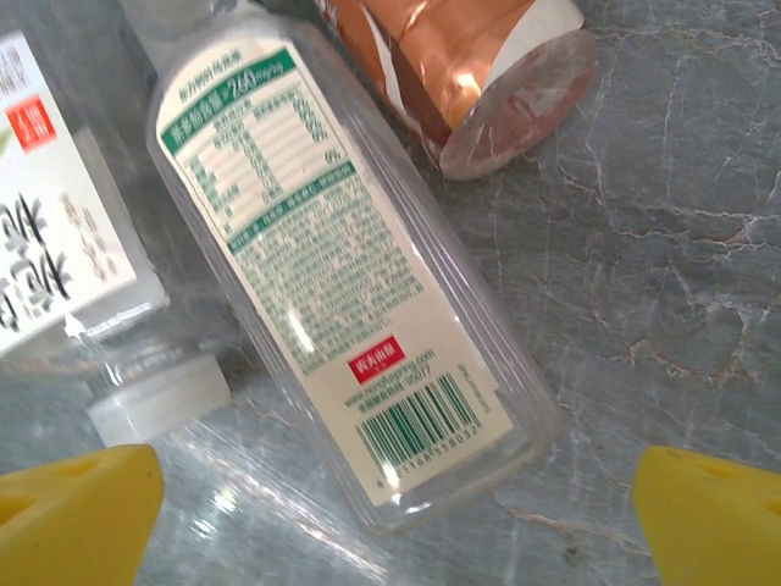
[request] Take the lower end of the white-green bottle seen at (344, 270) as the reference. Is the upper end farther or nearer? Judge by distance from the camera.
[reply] farther
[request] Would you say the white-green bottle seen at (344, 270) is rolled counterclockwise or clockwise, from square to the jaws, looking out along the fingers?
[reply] counterclockwise
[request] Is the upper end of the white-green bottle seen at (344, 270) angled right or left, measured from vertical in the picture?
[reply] left
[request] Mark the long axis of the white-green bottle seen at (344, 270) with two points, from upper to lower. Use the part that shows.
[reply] (205, 22) and (472, 497)
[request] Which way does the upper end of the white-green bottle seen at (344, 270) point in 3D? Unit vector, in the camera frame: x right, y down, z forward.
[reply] x=-0.49, y=-0.86, z=0.12
